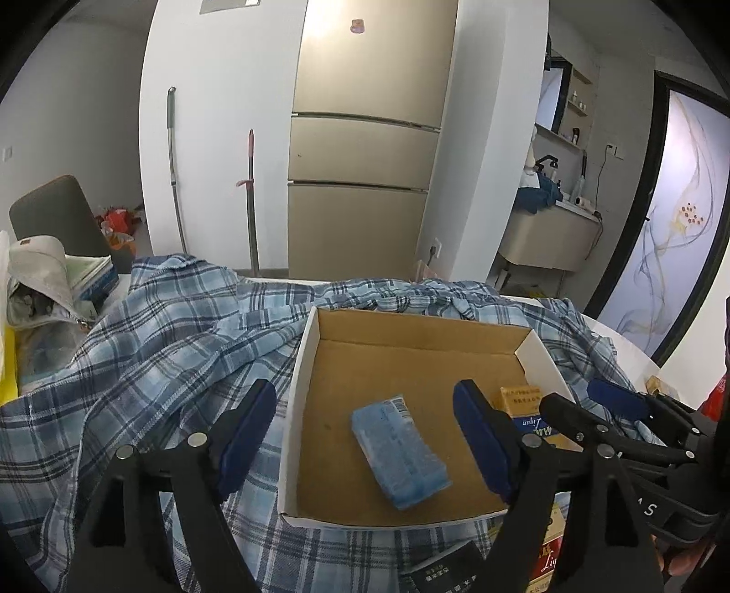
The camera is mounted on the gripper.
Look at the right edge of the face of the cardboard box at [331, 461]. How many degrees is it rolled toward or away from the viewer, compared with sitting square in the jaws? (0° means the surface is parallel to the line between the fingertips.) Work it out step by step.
Normal (right, down, forward): [0.14, -0.81, -0.57]
Line between the fingertips: [1.00, 0.01, 0.01]
Result: Away by 7 degrees
